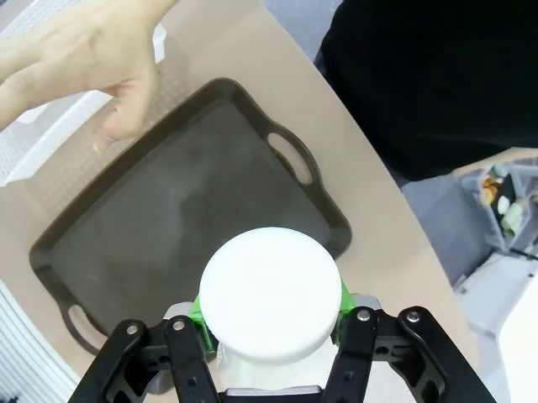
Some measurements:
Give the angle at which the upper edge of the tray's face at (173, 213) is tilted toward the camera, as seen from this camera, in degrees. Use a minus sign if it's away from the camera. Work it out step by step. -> Normal (right, down, forward): x=0.16, y=0.06, z=-0.99
Result: 6
